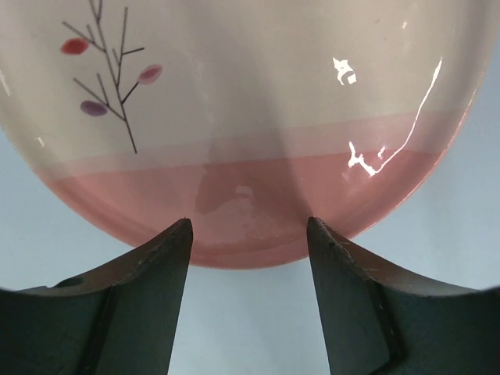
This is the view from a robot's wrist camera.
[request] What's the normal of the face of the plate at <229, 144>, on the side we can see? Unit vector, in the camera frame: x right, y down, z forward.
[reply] x=-0.17, y=0.39, z=-0.90
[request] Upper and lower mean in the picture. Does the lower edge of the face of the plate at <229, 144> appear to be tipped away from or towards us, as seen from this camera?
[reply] Away.
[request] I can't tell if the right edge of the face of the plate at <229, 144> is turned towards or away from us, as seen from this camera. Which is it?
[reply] Towards.
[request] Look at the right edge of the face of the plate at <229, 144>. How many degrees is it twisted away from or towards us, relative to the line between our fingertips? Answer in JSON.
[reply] {"direction": "towards", "degrees": 9}
